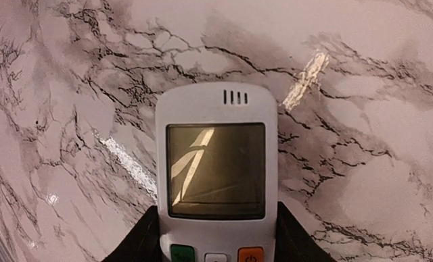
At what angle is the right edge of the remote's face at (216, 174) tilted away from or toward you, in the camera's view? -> Toward by 6 degrees.
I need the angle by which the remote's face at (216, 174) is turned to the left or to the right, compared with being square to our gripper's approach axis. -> Left by 8 degrees.
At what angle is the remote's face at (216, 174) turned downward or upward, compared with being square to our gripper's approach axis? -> Up by 35 degrees.
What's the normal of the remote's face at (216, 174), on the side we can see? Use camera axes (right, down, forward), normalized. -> (-0.10, 0.00, -1.00)
